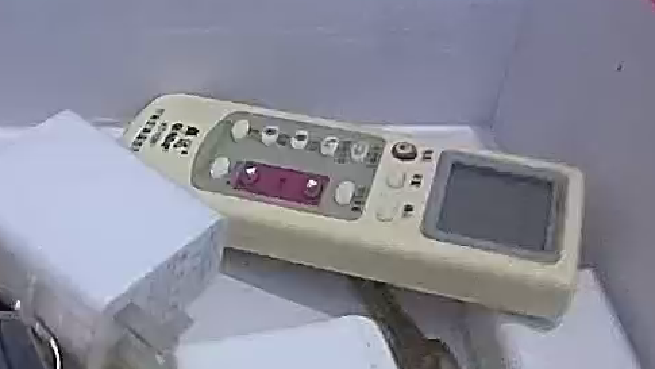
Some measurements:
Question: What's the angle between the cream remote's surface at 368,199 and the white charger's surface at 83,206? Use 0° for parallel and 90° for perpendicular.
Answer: 9 deg

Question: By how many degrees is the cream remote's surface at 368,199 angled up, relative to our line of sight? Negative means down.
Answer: 49

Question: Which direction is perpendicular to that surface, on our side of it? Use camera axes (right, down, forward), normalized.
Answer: (0.07, -0.76, -0.65)

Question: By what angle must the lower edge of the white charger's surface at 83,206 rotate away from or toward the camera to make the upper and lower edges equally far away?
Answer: Turn it 43 deg away from the camera

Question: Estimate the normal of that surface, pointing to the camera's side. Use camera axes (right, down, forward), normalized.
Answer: (0.20, -0.69, -0.69)

